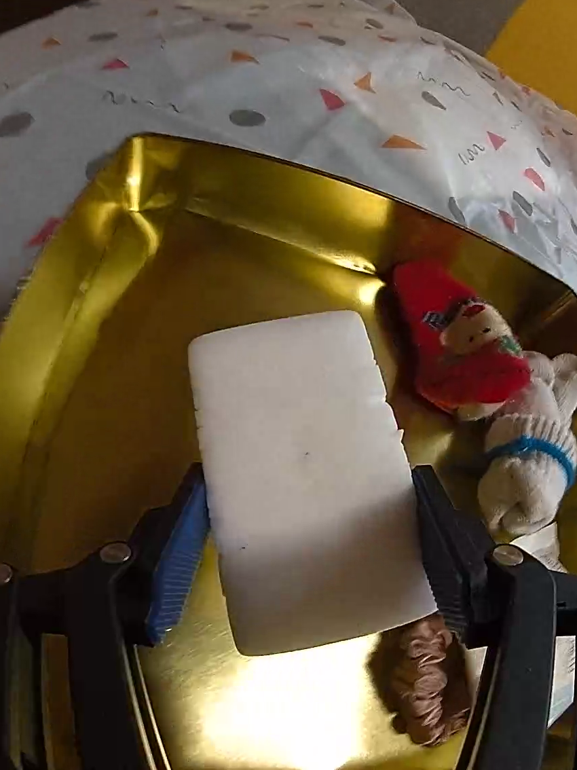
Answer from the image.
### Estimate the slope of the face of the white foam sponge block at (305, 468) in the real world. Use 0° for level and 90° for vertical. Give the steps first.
Normal (right, down, forward): [-0.02, -0.39, -0.92]
Up: [0.25, -0.38, -0.89]
Result: 16°

